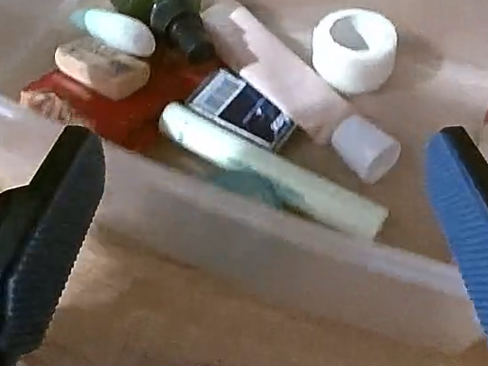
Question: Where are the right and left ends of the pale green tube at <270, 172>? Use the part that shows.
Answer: <380, 227> and <162, 112>

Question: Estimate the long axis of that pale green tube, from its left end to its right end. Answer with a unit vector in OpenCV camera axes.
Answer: (0.81, 0.46, -0.38)

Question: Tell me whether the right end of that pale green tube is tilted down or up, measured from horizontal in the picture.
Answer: down

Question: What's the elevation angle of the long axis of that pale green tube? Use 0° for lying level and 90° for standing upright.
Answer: 1 degree

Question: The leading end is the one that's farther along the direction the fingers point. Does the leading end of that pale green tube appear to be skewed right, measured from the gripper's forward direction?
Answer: nope

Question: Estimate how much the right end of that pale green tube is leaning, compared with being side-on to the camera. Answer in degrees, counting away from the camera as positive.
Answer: -21

